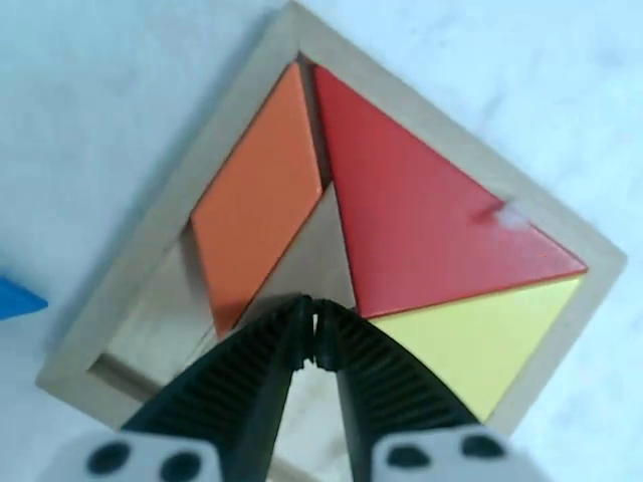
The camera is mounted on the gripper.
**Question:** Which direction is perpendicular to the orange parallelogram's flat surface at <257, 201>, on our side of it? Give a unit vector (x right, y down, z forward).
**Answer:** (0.09, 0.16, -0.98)

